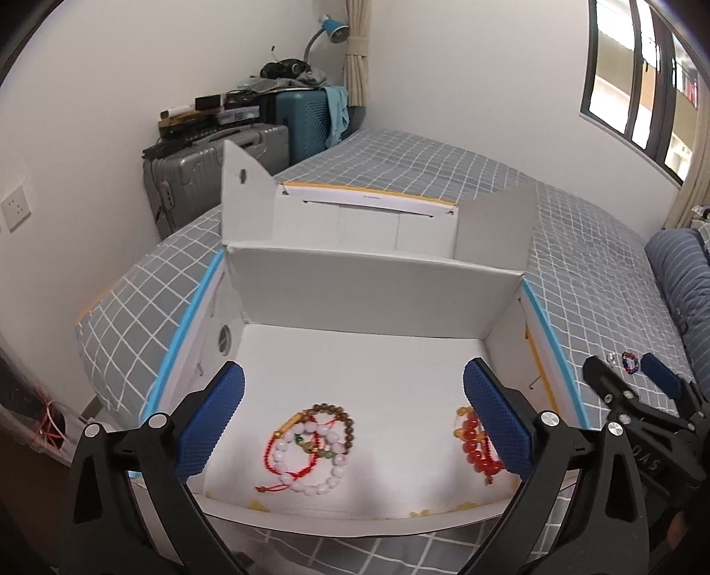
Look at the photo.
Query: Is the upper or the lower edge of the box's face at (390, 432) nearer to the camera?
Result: lower
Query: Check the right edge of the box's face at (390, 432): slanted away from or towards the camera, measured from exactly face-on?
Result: away
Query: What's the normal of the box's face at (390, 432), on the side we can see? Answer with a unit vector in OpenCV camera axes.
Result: (0.11, -0.72, -0.69)
